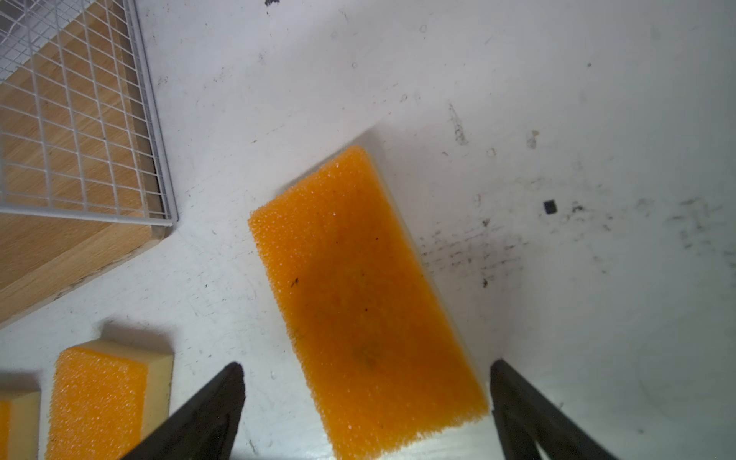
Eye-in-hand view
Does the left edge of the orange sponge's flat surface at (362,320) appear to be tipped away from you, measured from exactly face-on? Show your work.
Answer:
Normal (right, down, forward): x=-0.24, y=-0.11, z=-0.96
Result: yes
